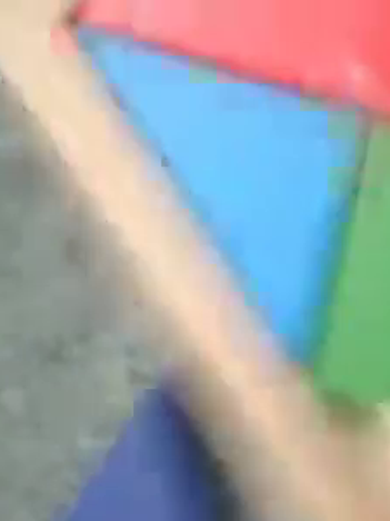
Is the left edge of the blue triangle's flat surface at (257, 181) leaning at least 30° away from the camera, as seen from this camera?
Nope.

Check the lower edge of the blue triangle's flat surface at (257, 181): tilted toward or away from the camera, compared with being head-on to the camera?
Away.

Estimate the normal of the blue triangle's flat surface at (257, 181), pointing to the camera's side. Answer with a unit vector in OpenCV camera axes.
(-0.36, 0.29, -0.89)

